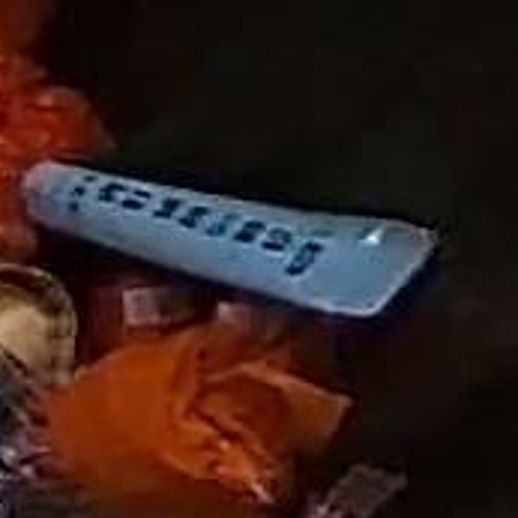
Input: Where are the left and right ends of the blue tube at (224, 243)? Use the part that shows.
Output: (26, 187) and (425, 289)
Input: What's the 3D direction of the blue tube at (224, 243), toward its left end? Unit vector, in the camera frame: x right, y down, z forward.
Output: (-0.81, -0.22, 0.54)
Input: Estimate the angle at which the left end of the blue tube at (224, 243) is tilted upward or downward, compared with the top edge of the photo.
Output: 14 degrees upward.
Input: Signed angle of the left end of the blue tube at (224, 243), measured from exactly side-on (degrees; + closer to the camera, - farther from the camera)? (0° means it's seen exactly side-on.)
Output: -34
